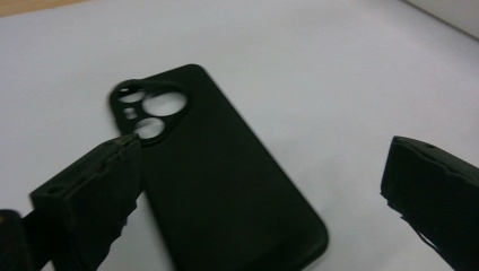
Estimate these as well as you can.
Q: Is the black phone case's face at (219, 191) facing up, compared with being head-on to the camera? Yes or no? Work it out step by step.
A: Normal (right, down, forward): (0.05, -0.57, -0.82)
Result: Yes
